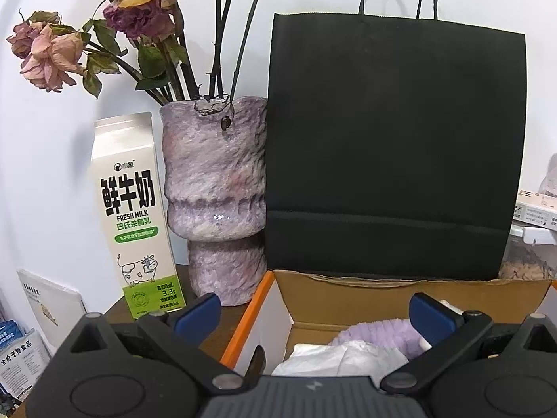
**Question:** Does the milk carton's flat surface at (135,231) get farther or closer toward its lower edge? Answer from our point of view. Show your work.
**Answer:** Normal (right, down, forward): [0.40, 0.25, -0.88]
Result: farther

